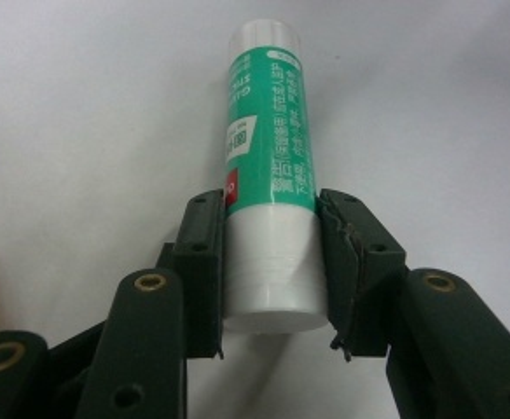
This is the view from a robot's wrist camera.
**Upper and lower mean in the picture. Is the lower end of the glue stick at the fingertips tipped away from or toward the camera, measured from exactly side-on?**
toward the camera

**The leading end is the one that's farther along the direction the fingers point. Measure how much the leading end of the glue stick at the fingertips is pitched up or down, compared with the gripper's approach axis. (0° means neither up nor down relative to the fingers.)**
up by 47°

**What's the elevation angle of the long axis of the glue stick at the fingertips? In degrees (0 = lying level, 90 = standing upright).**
2°

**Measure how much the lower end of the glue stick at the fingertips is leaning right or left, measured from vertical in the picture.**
right by 1°

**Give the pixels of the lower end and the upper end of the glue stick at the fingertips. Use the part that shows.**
(271, 332) and (263, 19)

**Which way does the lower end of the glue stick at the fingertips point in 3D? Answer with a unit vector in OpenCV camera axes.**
(0.01, 0.90, -0.43)

